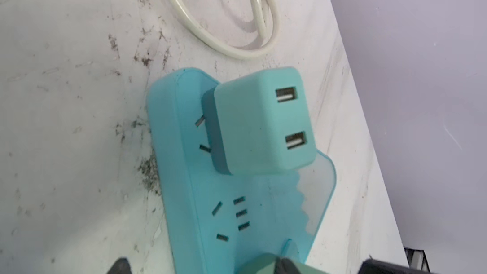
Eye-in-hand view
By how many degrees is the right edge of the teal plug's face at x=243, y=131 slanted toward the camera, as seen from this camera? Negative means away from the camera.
43

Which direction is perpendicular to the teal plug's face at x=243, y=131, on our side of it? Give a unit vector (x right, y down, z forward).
x=-0.68, y=0.18, z=-0.71

